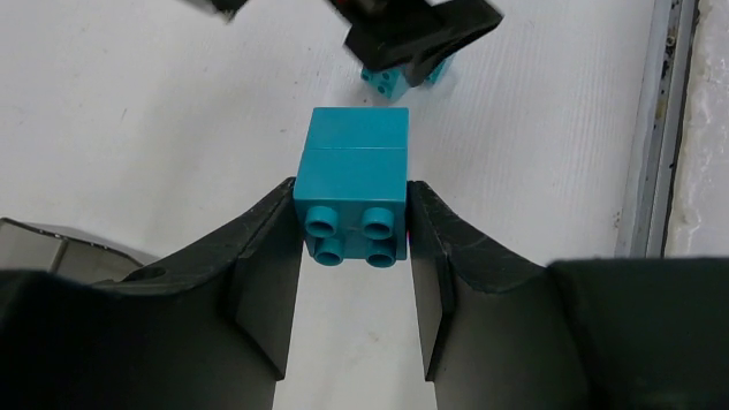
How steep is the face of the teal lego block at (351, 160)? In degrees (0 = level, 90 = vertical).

30 deg

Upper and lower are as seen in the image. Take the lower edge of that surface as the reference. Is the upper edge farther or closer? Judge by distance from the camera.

Farther

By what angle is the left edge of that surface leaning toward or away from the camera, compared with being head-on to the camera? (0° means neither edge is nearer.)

8 deg away from the camera

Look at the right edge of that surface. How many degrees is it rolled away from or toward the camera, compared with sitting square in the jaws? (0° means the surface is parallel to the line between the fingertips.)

4 deg toward the camera

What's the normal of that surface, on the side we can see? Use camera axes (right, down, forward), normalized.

(-0.08, -0.57, -0.82)

